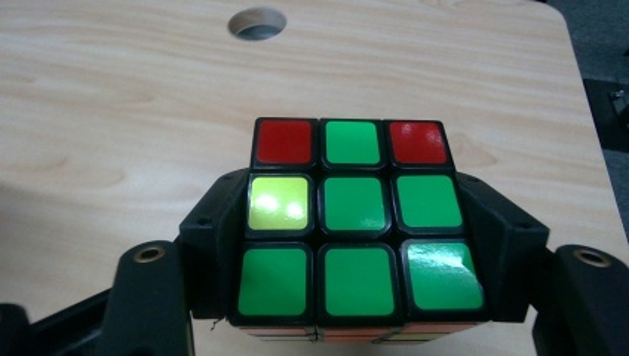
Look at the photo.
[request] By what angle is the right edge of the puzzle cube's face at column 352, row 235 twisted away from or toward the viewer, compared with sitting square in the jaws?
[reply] toward by 2°
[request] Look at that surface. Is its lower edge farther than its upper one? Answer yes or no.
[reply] no
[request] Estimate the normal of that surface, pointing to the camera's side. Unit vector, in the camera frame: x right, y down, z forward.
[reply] x=-0.02, y=-0.53, z=-0.85
